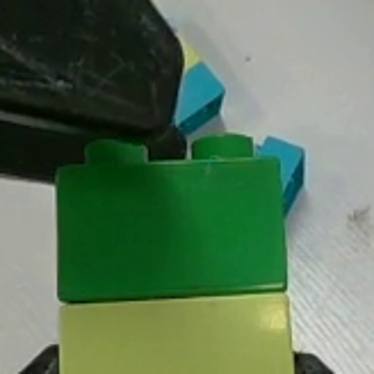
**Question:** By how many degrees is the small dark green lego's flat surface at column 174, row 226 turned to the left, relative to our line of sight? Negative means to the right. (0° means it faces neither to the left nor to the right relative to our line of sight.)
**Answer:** 2

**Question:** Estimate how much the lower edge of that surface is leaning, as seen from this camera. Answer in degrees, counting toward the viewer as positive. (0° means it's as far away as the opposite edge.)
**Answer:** 8

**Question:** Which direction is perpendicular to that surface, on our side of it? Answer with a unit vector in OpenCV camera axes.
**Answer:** (-0.02, -0.18, -0.98)

